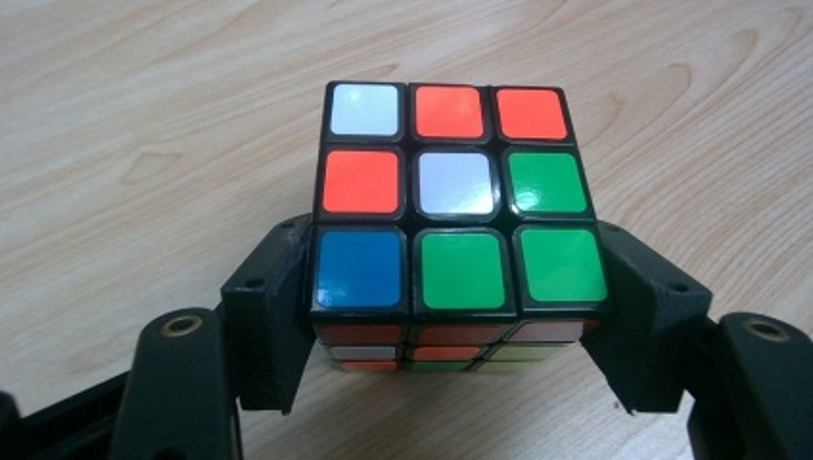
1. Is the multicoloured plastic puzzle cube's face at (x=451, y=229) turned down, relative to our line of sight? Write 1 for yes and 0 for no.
0
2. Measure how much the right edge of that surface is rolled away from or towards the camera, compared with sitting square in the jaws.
away from the camera by 2 deg
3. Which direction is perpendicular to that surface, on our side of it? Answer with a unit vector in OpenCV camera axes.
(0.03, -0.41, -0.91)
